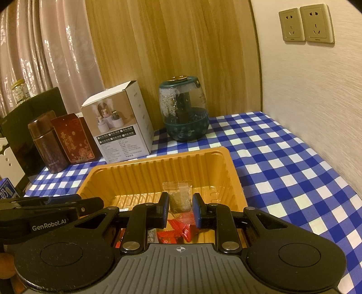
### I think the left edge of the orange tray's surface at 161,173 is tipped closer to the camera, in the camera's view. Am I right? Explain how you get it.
Normal (right, down, forward): (-0.09, 0.27, -0.96)
Result: No

